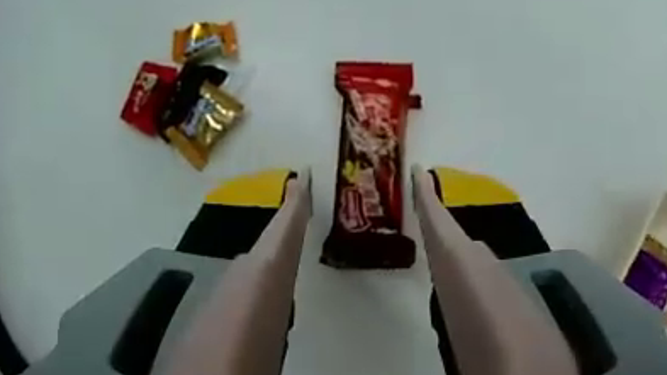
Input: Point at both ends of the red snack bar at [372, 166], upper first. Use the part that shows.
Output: [377, 63] and [366, 268]
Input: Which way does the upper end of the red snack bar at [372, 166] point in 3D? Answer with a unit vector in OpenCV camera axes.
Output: (0.09, -0.99, 0.14)
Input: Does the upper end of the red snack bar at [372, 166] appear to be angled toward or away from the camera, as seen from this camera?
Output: Away from the camera.
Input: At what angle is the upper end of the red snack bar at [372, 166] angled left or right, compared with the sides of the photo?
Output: Right by 3 degrees.
